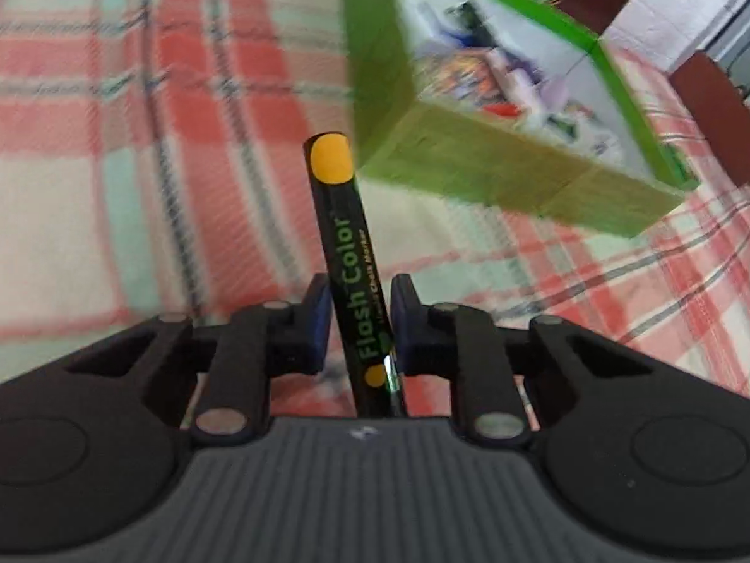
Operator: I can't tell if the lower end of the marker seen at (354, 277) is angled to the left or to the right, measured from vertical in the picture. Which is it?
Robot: To the right
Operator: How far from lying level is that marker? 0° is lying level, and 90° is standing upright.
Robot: 21°
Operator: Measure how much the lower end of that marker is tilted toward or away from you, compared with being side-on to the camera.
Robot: Away from me by 2°
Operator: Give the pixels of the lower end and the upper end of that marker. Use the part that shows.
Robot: (384, 420) and (325, 132)
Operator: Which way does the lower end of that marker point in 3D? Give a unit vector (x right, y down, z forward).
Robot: [0.20, 0.98, 0.06]
